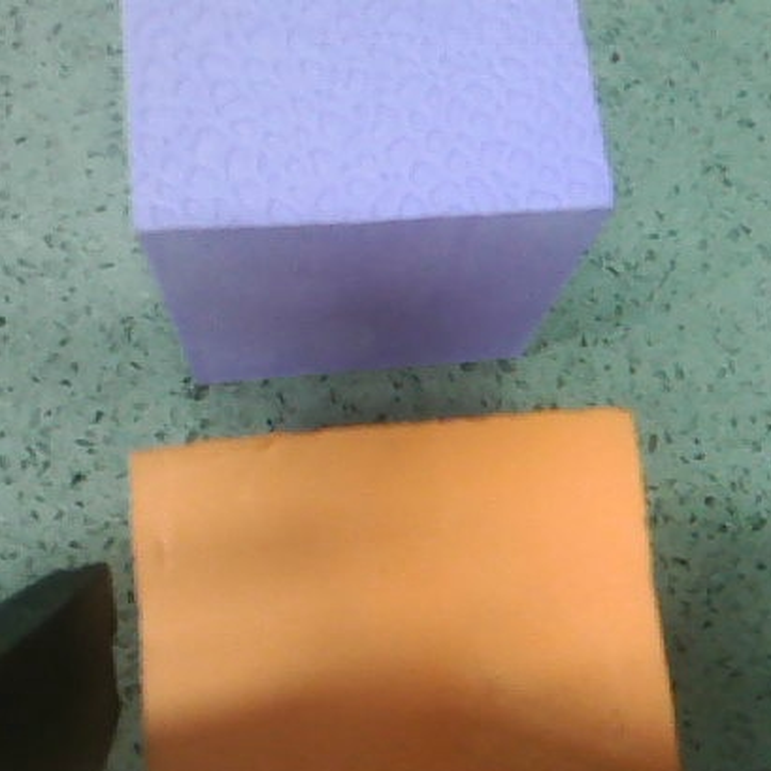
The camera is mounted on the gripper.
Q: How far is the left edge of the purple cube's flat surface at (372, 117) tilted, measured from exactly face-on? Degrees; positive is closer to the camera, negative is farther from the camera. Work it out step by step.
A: Normal (right, down, forward): x=0.05, y=-0.30, z=-0.95
Result: 3
